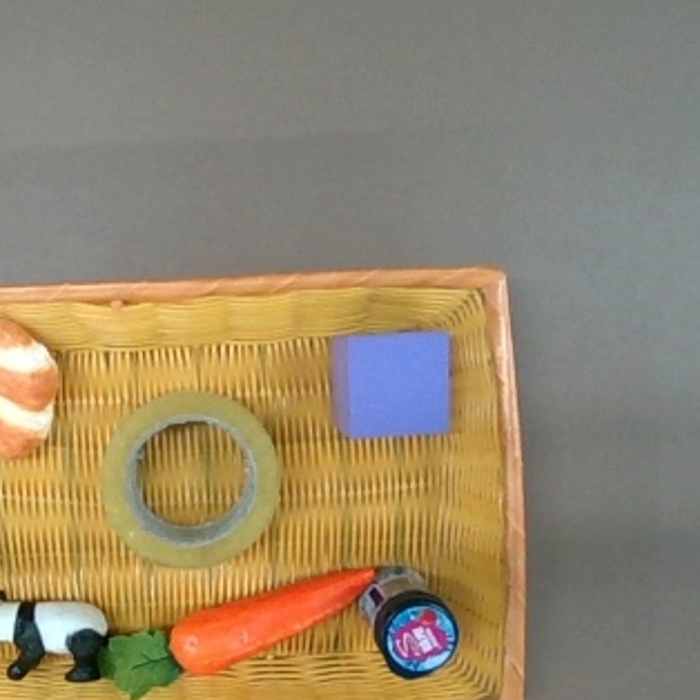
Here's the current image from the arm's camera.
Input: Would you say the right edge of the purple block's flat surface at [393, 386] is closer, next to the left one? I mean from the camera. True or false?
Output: false
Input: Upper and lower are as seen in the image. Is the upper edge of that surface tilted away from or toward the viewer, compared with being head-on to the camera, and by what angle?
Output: 3° toward
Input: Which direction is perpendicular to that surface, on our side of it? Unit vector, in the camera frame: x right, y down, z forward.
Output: [0.18, 0.01, -0.98]
